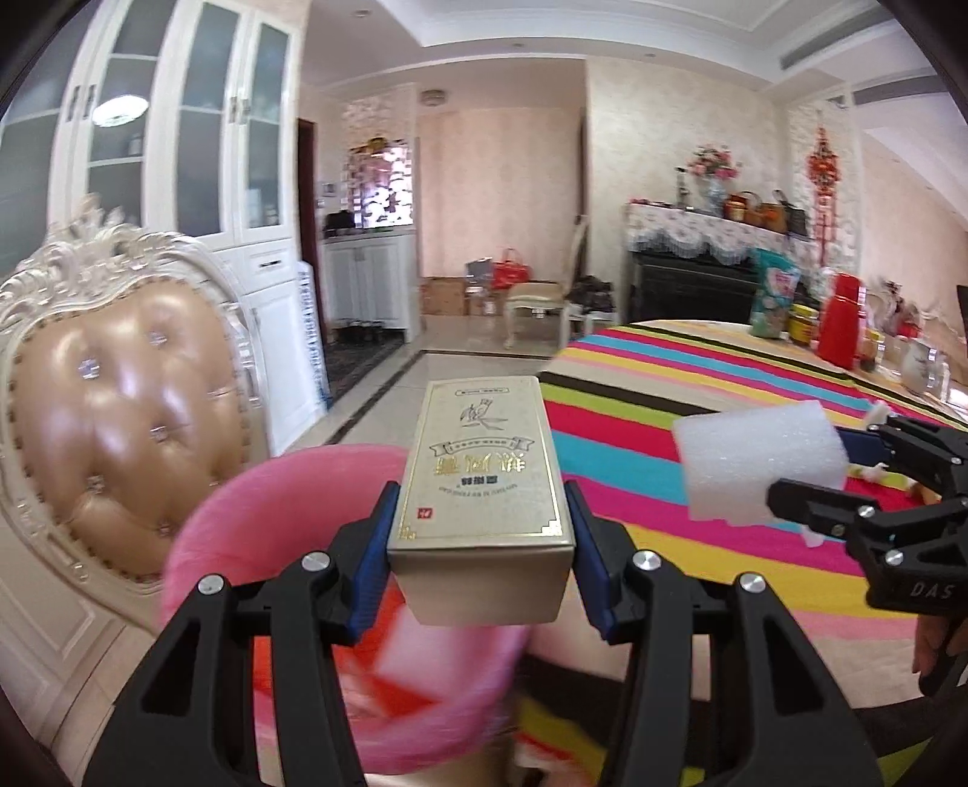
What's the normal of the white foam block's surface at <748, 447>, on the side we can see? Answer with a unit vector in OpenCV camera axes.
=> x=-0.34, y=-0.82, z=-0.45
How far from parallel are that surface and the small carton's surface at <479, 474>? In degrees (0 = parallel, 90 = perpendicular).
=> 17°
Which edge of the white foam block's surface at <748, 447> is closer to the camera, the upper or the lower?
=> The lower edge
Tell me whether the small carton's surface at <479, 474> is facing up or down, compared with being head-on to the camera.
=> Up
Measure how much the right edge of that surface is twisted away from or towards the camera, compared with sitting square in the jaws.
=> Towards the camera by 4°
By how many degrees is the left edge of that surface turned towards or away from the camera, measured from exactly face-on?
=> Away from the camera by 5°
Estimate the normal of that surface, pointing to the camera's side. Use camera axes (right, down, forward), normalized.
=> x=-0.06, y=-0.84, z=-0.53
